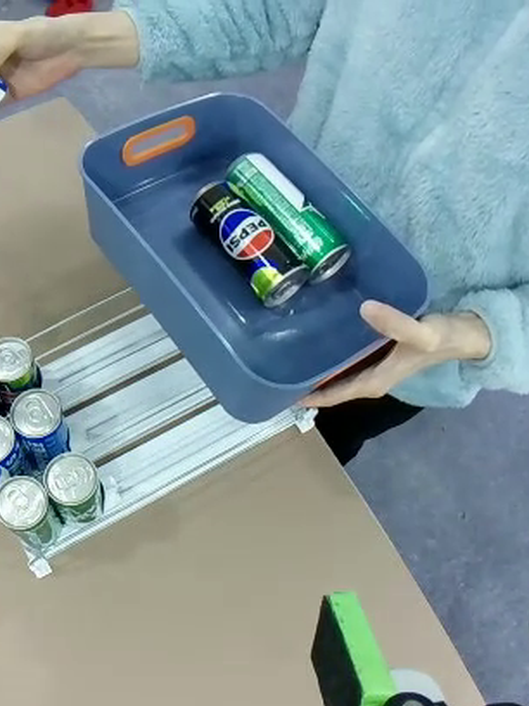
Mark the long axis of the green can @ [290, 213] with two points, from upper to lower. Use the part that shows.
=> [237, 158] and [341, 269]
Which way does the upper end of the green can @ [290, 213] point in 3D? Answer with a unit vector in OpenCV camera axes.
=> [-0.60, -0.76, 0.22]
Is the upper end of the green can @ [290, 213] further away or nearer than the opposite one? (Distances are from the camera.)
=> further away
